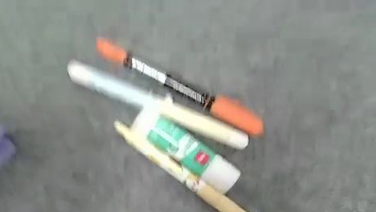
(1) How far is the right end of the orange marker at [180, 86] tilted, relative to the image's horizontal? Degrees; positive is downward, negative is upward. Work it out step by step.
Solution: Ends: right [265, 129]; left [95, 44]
Result: 27
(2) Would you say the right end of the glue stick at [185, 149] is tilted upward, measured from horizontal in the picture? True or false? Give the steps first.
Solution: Ends: right [234, 183]; left [137, 116]
Result: False.
